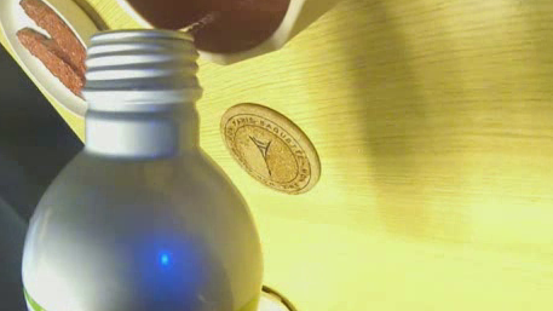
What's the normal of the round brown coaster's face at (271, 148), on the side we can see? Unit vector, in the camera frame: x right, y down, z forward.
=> (-0.49, 0.59, -0.64)
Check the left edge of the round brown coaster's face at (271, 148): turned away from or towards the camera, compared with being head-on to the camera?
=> away
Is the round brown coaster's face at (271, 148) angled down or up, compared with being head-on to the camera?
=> down
